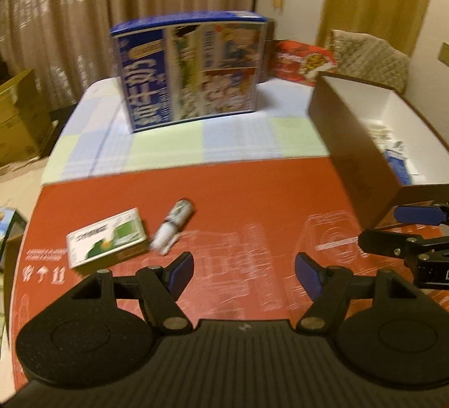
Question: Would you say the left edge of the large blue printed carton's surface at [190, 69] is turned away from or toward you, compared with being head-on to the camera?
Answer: toward

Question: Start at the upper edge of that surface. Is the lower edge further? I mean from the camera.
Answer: yep

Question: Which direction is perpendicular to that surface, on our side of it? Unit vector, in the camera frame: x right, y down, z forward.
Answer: x=0.30, y=0.79, z=-0.53

